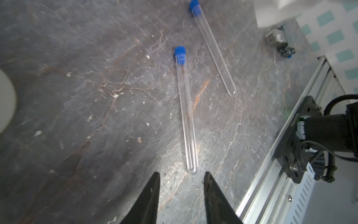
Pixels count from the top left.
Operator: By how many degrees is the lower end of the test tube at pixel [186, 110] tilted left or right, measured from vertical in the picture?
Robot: right by 6 degrees
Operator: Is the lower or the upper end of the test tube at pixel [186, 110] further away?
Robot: upper
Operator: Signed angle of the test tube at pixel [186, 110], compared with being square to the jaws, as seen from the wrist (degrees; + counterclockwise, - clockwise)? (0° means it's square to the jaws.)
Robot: 7
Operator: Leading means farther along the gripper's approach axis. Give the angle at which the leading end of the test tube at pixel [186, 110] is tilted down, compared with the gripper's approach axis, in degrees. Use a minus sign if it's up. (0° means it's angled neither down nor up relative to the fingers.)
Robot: -54
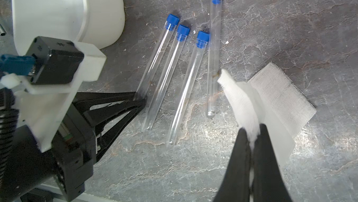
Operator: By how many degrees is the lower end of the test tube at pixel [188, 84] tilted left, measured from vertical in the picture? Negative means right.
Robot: 17
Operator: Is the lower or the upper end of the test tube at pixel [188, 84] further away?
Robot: lower
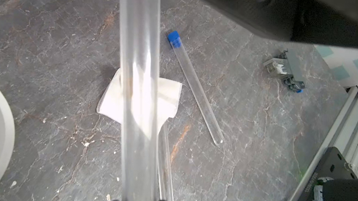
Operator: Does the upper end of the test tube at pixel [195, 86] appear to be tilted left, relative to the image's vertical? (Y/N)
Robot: Y
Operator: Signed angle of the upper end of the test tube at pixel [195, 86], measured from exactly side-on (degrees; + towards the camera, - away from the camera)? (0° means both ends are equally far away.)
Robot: -6
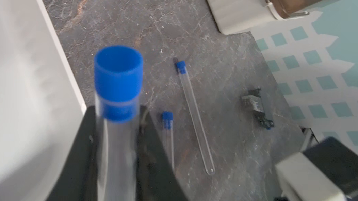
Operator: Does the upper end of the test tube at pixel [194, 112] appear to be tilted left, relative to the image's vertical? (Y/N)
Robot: Y
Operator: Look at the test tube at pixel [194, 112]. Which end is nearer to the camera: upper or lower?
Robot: upper
